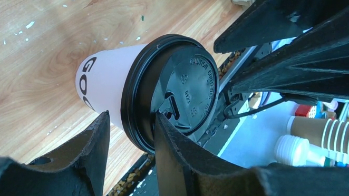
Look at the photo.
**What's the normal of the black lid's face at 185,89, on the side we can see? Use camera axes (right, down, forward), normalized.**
x=0.71, y=0.23, z=-0.66

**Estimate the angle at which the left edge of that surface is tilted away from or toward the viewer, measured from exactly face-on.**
Toward by 49 degrees

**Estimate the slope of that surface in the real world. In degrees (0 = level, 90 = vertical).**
4 degrees

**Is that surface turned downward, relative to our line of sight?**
Yes

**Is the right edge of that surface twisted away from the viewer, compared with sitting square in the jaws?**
Yes

